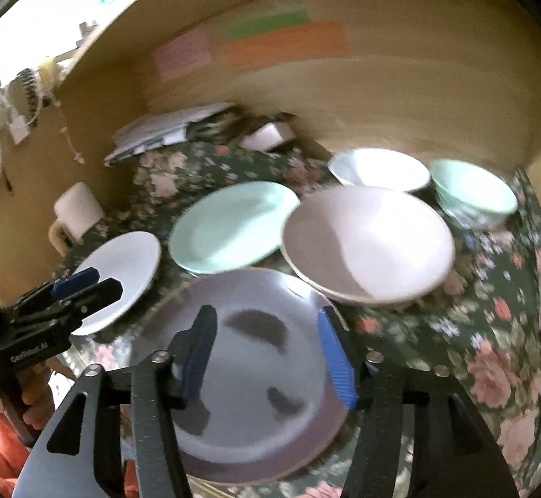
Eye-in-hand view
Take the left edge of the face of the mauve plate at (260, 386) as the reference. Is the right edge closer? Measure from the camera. Yes.
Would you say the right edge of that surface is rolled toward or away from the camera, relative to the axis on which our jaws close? Toward the camera.
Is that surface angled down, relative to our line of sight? No.
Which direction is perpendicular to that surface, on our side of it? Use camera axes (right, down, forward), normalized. (-0.23, -0.72, -0.65)
